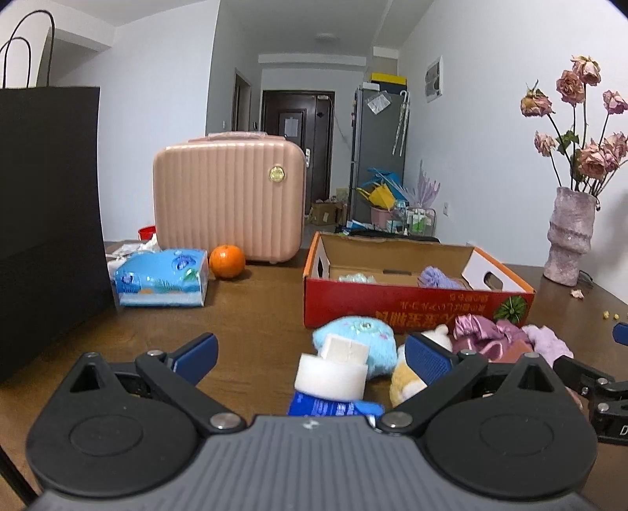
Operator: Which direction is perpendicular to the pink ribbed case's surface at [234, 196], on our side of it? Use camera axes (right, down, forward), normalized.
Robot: [0.01, 0.31, -0.95]
